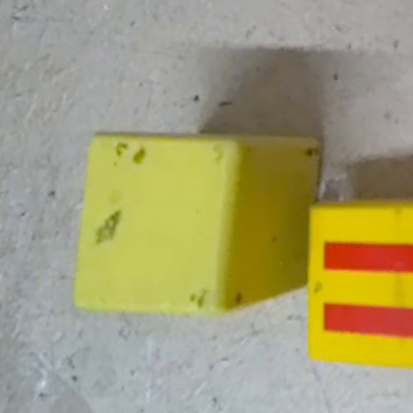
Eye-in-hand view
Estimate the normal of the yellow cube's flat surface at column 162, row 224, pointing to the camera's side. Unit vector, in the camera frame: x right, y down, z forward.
[-0.56, 0.06, -0.82]

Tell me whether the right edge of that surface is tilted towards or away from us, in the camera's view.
towards

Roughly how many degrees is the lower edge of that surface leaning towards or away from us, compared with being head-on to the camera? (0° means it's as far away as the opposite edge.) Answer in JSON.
{"direction": "away", "degrees": 5}

